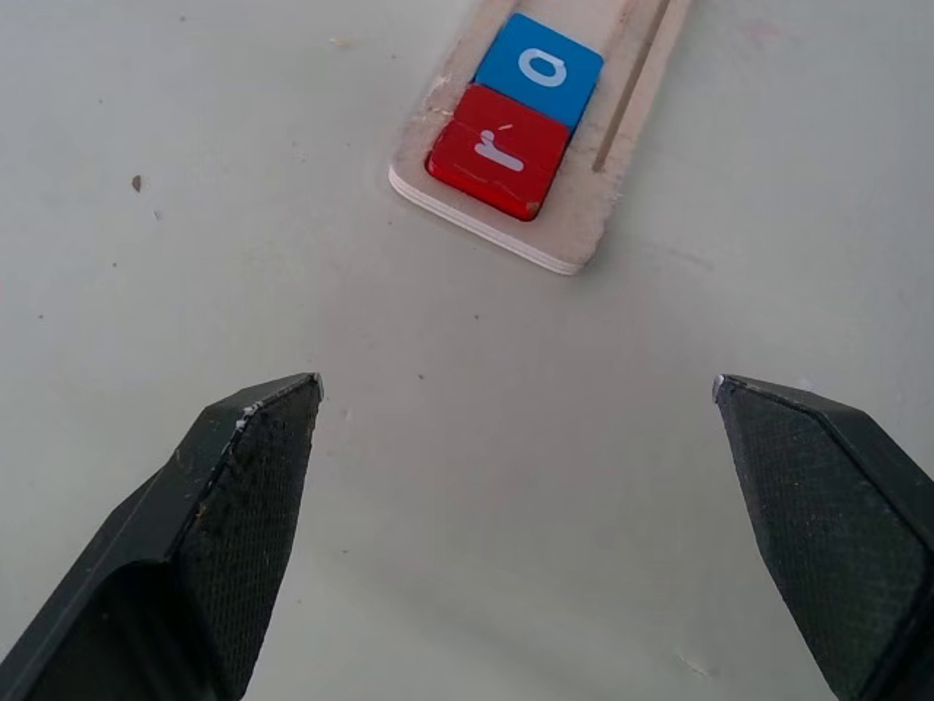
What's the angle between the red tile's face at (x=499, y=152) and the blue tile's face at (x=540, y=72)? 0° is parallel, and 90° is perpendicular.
1°

